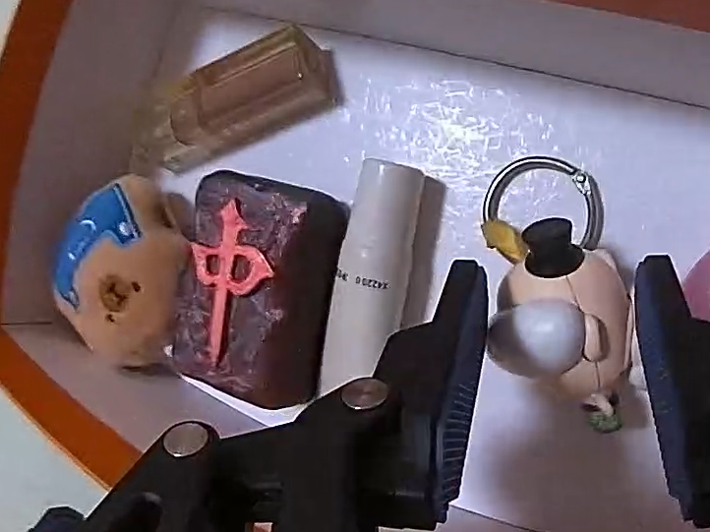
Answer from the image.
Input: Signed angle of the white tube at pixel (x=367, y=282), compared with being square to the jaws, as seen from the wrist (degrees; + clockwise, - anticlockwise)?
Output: 16
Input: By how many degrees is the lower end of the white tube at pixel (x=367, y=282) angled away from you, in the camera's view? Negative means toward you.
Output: 7
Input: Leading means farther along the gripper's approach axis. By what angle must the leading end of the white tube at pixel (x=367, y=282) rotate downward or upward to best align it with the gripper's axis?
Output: turn it down by 62 degrees
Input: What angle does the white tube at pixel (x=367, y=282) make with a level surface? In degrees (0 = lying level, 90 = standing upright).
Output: 4 degrees
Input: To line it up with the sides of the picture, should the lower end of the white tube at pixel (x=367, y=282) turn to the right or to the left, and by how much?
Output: turn it right by 15 degrees
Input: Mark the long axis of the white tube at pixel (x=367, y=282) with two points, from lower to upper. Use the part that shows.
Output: (x=339, y=399) and (x=400, y=165)
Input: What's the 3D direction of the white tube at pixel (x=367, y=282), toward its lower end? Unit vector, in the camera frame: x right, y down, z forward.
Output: (-0.27, 0.96, 0.09)
